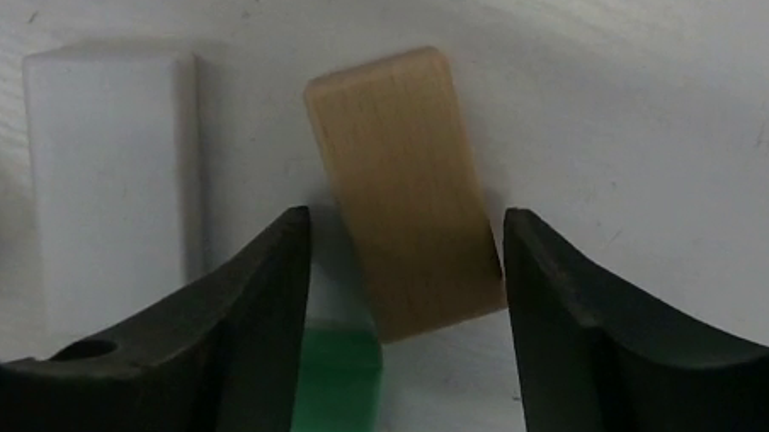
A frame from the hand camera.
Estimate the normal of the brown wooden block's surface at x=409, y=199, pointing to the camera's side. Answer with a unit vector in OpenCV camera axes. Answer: x=0.02, y=0.29, z=-0.96
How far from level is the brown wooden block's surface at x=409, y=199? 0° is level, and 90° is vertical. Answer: 2°.
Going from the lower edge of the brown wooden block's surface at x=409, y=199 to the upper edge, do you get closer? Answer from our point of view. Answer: Yes.
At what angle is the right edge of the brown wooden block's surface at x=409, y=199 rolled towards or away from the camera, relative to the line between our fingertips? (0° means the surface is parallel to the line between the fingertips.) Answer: 4° away from the camera.
